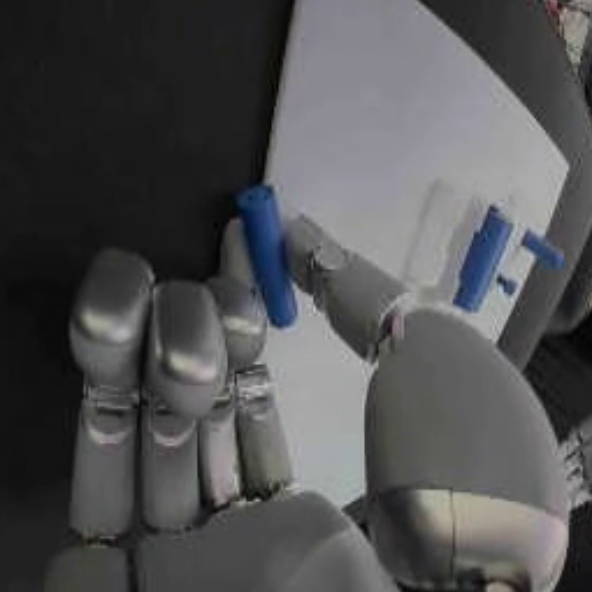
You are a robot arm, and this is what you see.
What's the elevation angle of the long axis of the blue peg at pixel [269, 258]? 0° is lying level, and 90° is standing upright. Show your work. Ends: upper [252, 186]; lower [287, 329]
Axis, lower to upper (right, down, forward): x=-0.19, y=-0.75, z=-0.63
Up: x=0.46, y=0.51, z=-0.73
Result: 1°.
